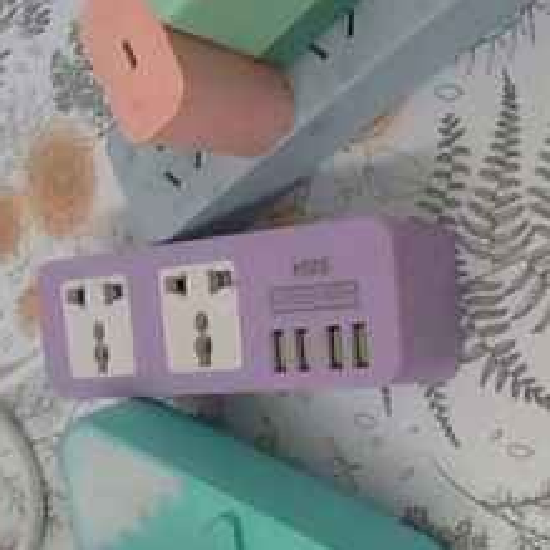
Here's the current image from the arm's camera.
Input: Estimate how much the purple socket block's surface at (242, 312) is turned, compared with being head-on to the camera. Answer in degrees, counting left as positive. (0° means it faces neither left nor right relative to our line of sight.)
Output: 46
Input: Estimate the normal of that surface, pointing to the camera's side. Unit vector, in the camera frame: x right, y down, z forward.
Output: (-0.69, -0.02, -0.72)
